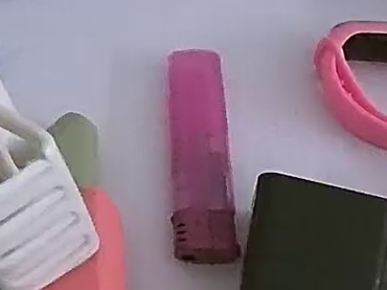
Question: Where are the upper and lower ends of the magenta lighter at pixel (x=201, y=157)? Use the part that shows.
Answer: (x=192, y=49) and (x=208, y=265)

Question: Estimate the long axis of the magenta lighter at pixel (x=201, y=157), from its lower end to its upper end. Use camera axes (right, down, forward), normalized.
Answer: x=-0.06, y=-0.84, z=0.54

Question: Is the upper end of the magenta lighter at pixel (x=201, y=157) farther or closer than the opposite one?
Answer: Farther.

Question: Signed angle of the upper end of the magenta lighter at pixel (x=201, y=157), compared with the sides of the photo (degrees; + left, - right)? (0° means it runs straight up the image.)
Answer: 4

